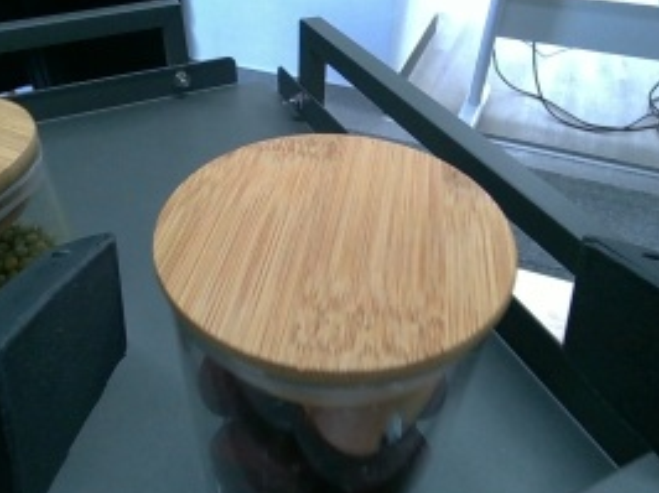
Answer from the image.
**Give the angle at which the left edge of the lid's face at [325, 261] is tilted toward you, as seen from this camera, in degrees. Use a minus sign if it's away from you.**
2

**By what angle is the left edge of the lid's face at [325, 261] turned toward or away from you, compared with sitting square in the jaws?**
Away by 1 degree.

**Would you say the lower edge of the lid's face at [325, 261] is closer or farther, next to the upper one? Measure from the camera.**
Closer.

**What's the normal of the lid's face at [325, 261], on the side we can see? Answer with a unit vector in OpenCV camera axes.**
[0.03, -0.74, -0.67]

